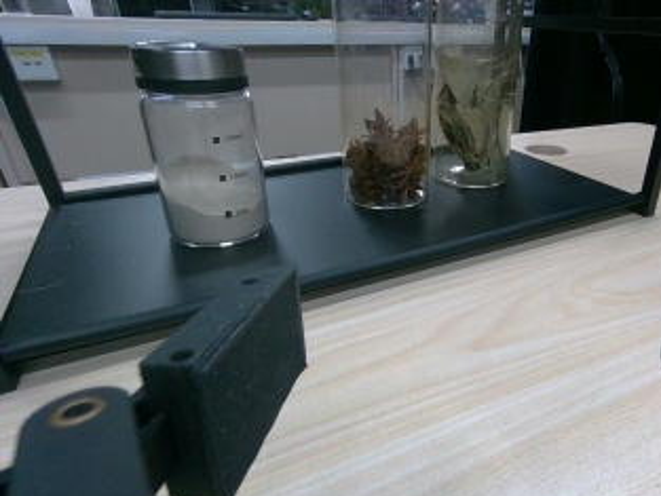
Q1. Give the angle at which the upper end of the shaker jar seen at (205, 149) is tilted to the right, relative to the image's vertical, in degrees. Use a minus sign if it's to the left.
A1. -10

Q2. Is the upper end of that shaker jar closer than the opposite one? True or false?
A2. True

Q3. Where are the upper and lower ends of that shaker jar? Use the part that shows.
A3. (186, 42) and (221, 246)

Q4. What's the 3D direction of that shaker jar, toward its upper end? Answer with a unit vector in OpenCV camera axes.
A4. [-0.06, -0.92, -0.39]

